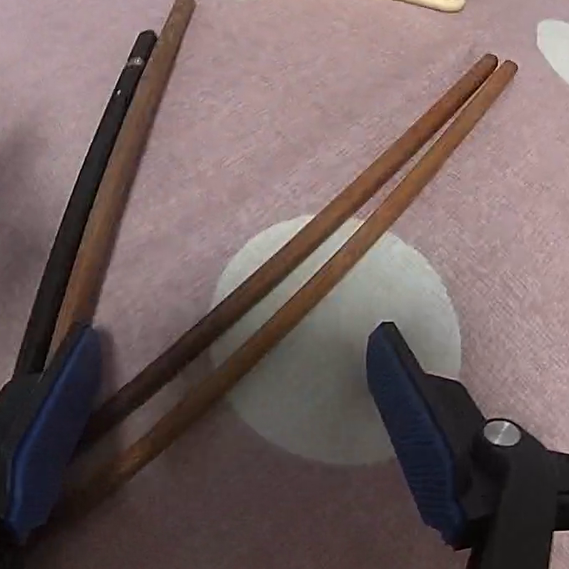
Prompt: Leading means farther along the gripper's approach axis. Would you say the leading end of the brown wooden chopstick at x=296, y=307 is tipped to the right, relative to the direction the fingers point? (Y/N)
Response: Y

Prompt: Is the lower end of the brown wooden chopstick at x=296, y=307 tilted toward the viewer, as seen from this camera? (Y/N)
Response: Y

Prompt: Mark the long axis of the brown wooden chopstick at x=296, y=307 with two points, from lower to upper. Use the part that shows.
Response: x=54, y=526 and x=514, y=63

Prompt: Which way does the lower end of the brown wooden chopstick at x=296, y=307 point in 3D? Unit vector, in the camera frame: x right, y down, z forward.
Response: [-0.66, 0.65, -0.38]

